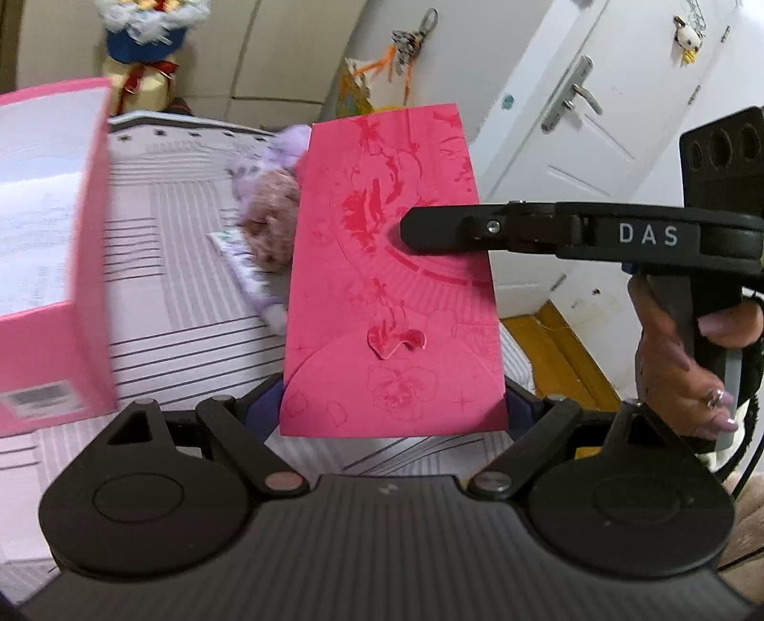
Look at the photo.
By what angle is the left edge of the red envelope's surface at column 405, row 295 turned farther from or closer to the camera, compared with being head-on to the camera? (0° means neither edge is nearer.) Farther by 7°
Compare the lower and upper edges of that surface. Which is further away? Upper
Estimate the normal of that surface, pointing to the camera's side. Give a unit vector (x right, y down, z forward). x=-0.17, y=-0.25, z=-0.95
